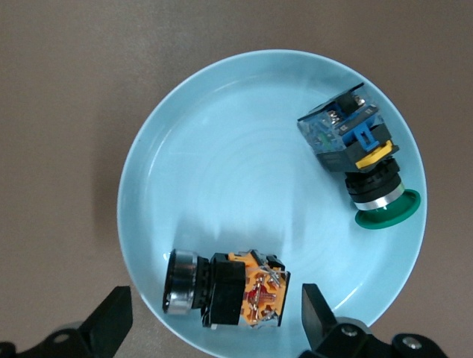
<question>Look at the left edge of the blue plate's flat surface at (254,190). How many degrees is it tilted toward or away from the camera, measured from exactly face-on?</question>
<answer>toward by 12°</answer>
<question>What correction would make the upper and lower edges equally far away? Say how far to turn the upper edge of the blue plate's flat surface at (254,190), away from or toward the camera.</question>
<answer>turn it away from the camera by 7°</answer>
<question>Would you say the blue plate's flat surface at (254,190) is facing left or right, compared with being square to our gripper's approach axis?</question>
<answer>right</answer>
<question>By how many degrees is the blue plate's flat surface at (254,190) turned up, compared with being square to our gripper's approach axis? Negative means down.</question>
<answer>-1</answer>
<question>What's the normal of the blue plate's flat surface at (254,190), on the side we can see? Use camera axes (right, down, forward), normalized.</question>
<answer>(0.15, 0.08, -0.99)</answer>
